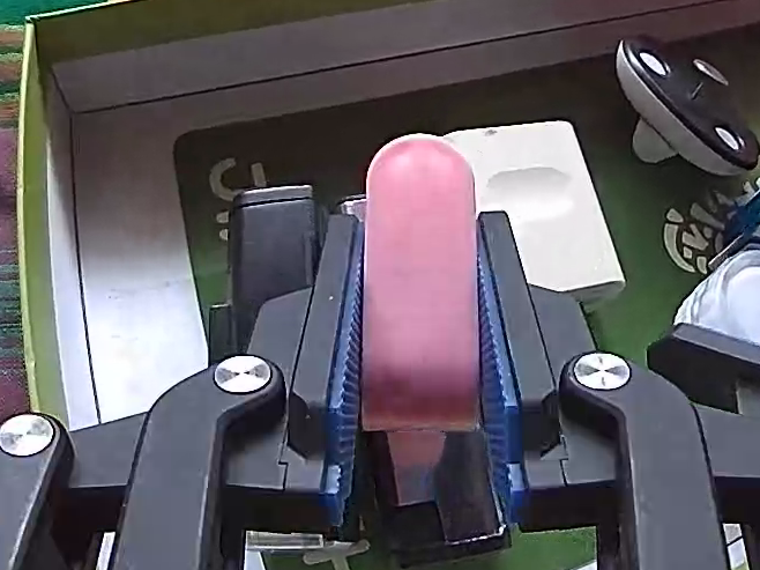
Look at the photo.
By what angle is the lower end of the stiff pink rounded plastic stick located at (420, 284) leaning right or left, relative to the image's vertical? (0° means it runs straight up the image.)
0°.

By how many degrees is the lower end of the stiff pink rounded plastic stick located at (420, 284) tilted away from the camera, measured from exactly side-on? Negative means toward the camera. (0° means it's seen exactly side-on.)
-11

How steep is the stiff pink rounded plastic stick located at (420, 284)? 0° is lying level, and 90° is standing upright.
11°.

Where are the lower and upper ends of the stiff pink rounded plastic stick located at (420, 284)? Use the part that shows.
(419, 432) and (421, 135)

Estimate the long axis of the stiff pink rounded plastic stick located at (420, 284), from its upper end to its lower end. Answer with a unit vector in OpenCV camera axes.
[-0.02, 0.98, -0.19]

